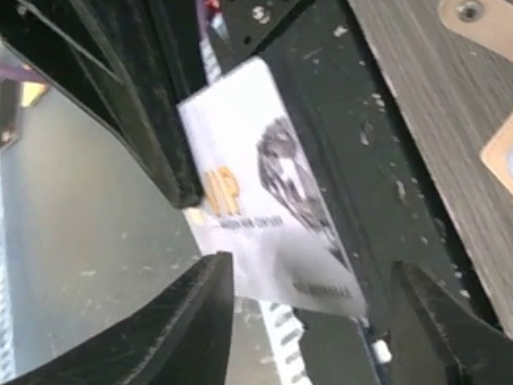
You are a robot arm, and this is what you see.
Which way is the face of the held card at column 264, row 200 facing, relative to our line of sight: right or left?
left
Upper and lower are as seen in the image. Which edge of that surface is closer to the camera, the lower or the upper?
upper
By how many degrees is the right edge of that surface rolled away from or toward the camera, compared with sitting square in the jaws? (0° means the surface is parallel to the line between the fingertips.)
50 deg toward
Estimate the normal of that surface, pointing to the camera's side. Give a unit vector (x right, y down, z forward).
[-0.82, 0.34, -0.46]
